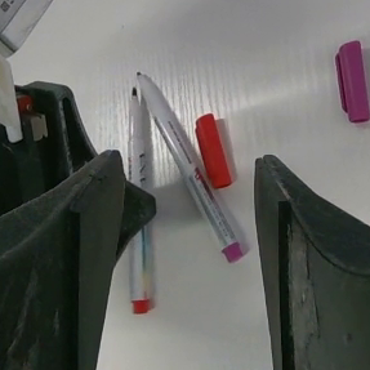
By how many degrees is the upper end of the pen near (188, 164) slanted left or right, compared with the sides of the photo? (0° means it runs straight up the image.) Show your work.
Ends: upper (140, 71); lower (237, 260)
Result: Left by 27 degrees.
